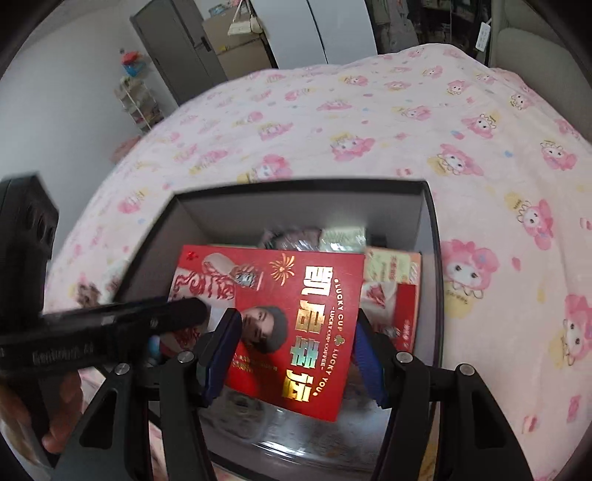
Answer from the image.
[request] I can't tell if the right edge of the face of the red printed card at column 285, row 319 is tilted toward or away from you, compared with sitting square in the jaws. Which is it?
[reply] Toward.
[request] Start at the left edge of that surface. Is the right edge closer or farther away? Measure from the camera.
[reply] Closer.
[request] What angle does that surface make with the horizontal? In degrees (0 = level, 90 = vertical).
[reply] 14 degrees.
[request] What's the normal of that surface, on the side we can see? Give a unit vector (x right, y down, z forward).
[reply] [-0.36, -0.37, -0.86]
